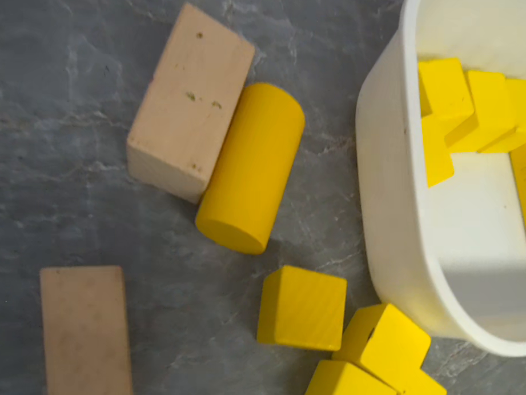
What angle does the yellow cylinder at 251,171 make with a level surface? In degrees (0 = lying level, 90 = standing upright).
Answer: 1 deg
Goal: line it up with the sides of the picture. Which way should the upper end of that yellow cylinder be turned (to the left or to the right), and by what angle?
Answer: turn it to the left by 18 deg
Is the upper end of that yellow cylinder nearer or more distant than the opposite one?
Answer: more distant
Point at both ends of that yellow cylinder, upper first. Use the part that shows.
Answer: 279,88 and 226,247
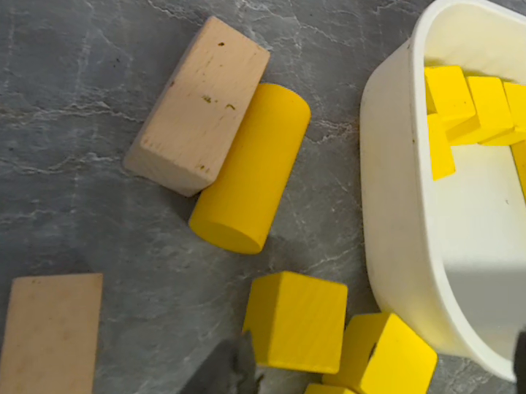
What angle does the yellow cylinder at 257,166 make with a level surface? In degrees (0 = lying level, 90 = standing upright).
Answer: 2 deg
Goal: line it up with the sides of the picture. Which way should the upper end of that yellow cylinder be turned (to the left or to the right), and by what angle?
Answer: turn it to the left by 24 deg
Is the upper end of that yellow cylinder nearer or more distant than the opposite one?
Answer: more distant
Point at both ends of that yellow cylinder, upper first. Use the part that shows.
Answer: 290,90 and 221,247
